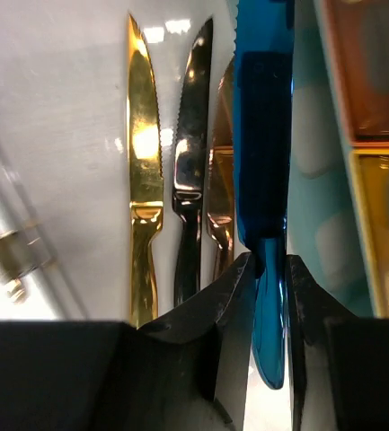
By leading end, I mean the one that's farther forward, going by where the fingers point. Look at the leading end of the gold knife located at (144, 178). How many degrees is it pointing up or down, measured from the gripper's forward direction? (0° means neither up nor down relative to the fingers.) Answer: 49 degrees up.
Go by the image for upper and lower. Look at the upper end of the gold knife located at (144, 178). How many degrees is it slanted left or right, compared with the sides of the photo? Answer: 1 degree left.
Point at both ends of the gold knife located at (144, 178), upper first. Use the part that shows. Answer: (142, 17) and (146, 326)
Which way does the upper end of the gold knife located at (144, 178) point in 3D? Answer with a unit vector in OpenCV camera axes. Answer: x=0.01, y=-0.99, z=-0.17
